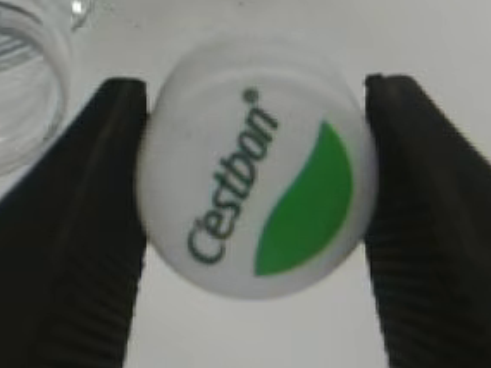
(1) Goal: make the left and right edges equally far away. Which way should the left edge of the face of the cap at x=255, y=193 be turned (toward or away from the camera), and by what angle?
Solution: turn it toward the camera by 2°
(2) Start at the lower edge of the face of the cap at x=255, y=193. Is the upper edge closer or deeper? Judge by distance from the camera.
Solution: closer
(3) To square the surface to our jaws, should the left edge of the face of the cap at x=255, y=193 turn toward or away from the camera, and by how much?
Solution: turn it toward the camera by 3°
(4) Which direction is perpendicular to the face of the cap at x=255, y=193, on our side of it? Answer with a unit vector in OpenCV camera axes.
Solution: x=-0.04, y=0.37, z=-0.93
